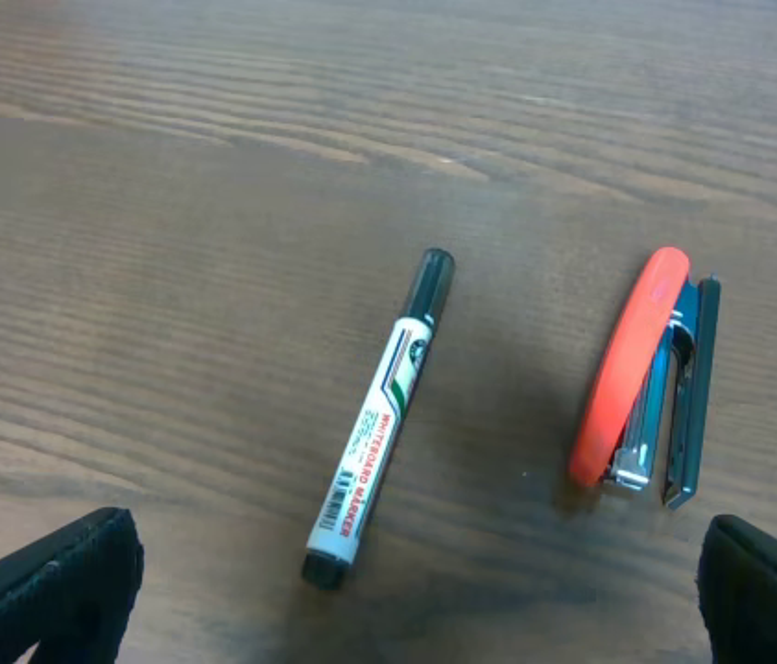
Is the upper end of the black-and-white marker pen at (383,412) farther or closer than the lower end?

Farther.

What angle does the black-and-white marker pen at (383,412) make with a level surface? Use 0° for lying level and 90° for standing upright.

1 deg.

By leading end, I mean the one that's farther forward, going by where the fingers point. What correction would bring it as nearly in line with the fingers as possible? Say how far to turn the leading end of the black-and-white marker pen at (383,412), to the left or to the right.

Turn it left by 20 deg.

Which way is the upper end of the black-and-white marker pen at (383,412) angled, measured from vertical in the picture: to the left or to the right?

Right.

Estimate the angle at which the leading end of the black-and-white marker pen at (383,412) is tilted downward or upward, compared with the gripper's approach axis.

Up by 30 deg.

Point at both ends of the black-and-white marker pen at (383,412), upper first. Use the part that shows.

(445,251) and (317,585)

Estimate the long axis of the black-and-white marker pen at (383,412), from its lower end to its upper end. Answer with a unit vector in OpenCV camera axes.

(0.33, -0.79, 0.52)

